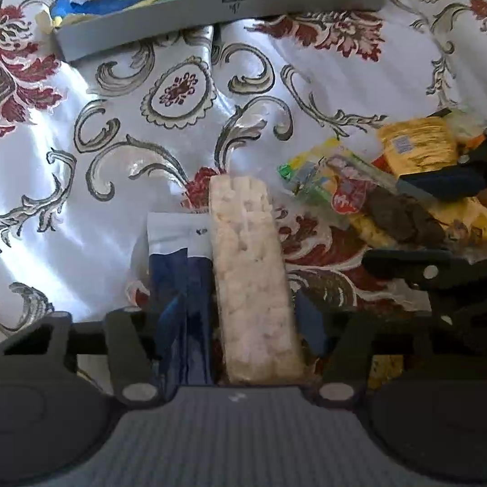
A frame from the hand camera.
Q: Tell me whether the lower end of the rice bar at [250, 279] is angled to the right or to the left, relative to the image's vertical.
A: Right.
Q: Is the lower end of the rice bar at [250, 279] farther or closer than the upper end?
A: Closer.
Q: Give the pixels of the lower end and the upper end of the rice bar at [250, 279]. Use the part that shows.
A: [268, 385] and [232, 173]
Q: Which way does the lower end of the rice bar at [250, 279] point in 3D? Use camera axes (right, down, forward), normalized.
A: x=0.13, y=0.79, z=-0.60
